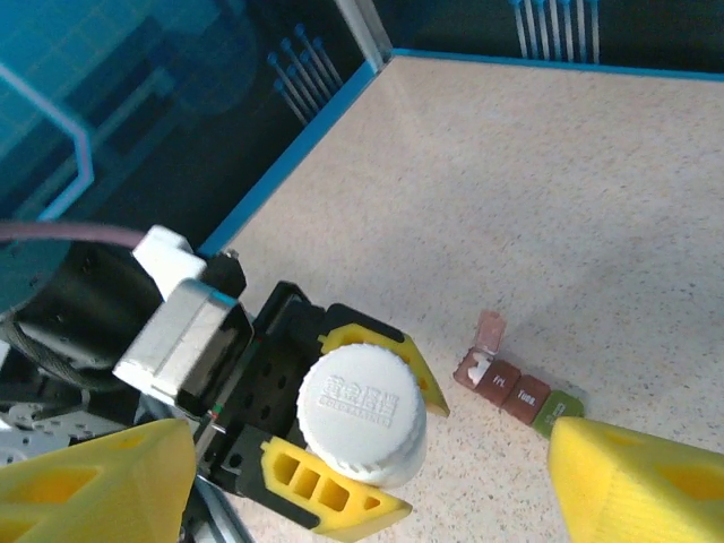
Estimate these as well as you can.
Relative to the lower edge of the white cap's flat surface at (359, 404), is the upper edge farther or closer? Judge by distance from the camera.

farther

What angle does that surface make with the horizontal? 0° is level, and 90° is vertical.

23°

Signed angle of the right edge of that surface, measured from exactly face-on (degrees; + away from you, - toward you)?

-4

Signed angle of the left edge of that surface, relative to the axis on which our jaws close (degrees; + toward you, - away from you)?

-3

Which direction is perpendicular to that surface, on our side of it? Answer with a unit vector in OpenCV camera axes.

(-0.07, -0.48, -0.87)

